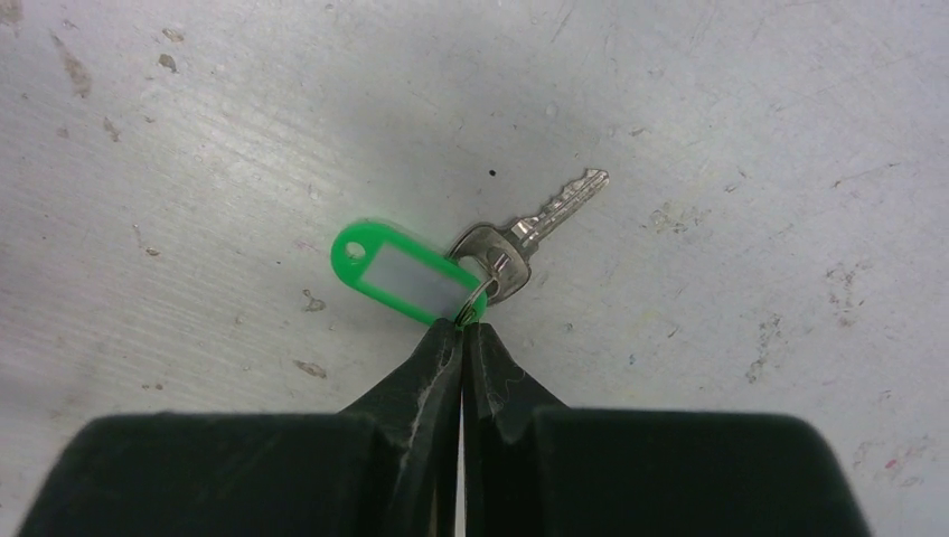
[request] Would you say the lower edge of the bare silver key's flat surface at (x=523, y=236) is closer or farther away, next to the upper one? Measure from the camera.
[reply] farther away
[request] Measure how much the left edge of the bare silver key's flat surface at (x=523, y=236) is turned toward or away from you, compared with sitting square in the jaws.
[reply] toward me by 9°
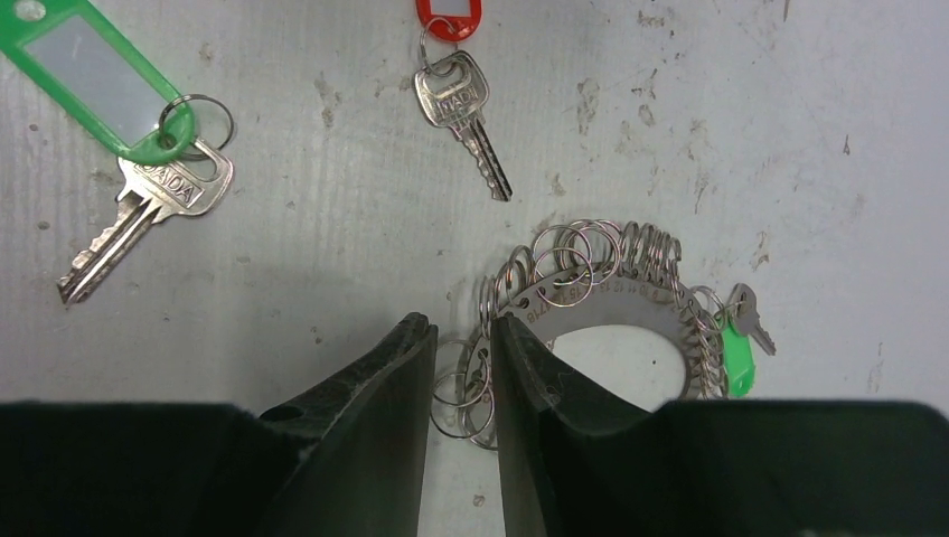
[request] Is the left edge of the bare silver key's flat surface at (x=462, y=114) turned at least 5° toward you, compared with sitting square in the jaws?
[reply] yes
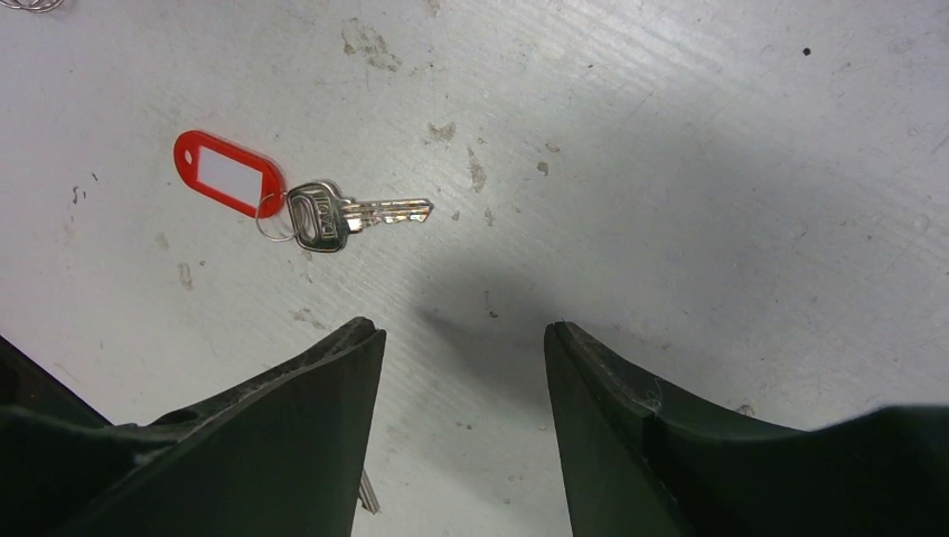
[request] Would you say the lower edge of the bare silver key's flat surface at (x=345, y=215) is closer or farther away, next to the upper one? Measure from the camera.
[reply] farther away
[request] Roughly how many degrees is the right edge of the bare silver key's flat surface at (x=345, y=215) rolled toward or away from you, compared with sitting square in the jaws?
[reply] toward me by 14°
